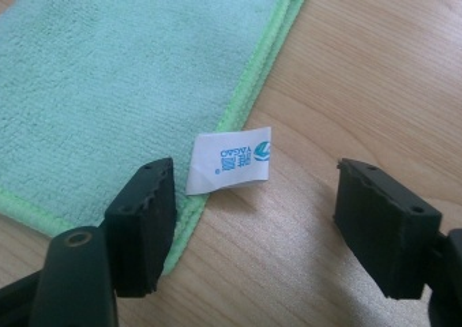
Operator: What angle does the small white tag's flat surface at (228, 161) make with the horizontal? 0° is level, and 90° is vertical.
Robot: 19 deg
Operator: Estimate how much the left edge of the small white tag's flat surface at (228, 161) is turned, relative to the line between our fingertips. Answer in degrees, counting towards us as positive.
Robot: -18
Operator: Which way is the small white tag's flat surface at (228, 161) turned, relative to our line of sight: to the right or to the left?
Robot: to the left
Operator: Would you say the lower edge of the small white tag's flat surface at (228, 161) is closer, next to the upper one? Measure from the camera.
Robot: yes
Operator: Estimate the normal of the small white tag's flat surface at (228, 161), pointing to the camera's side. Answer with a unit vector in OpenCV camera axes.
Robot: [-0.31, -0.25, -0.92]
